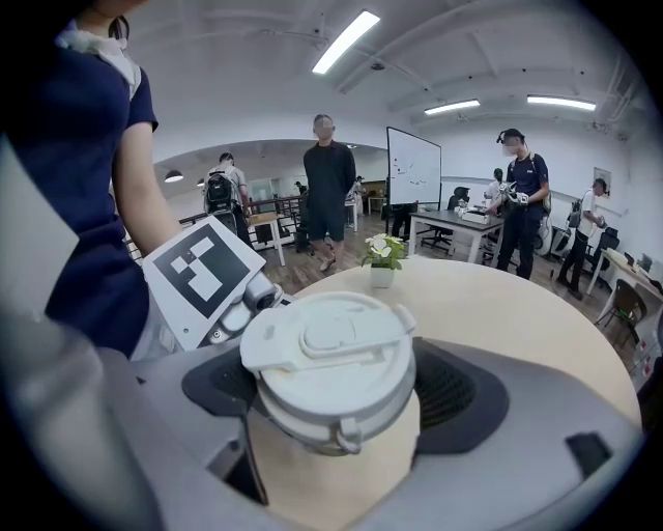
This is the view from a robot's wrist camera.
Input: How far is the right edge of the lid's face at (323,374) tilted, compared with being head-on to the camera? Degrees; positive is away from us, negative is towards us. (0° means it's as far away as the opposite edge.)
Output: -4
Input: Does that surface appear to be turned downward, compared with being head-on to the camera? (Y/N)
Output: N
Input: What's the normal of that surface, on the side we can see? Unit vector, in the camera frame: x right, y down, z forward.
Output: (-0.03, -0.75, -0.66)
